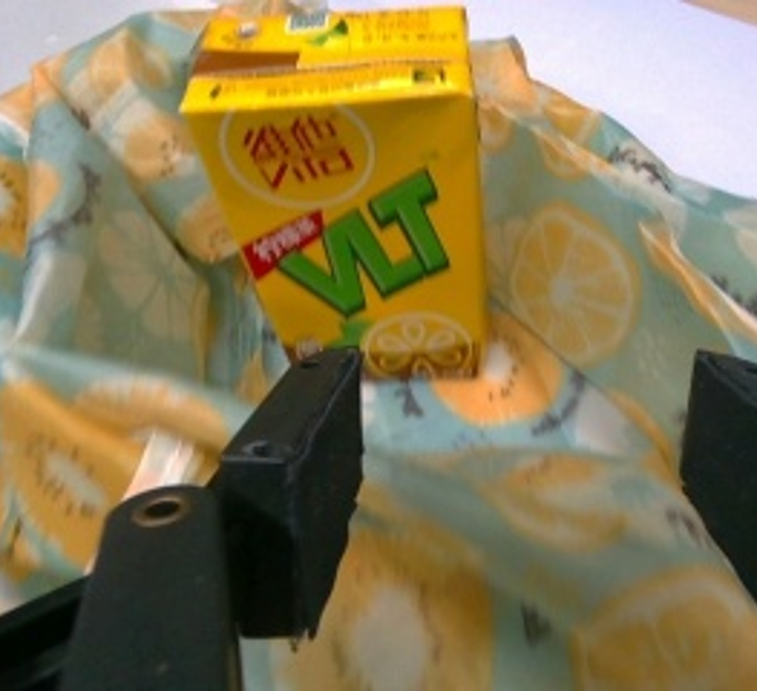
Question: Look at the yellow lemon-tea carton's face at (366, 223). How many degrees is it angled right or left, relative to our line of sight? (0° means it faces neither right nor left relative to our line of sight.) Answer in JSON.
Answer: {"direction": "left", "degrees": 4}

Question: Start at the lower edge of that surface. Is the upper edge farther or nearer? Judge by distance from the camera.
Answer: Nearer

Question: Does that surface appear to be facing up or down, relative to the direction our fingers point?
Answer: Down

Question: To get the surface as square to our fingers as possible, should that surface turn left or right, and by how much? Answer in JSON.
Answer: {"turn": "left", "degrees": 3}

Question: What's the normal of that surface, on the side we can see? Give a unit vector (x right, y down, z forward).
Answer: x=-0.03, y=0.78, z=-0.62

